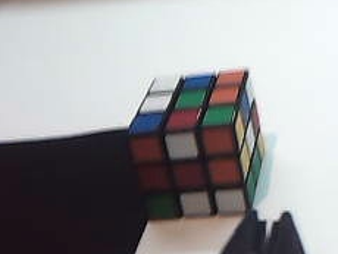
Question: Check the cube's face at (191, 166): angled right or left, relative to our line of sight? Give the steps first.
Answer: Normal (right, down, forward): x=-0.24, y=0.56, z=-0.79
Result: Left

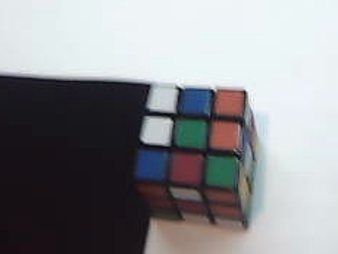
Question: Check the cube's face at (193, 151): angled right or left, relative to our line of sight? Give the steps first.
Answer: Normal (right, down, forward): x=-0.19, y=-0.45, z=-0.87
Result: Left

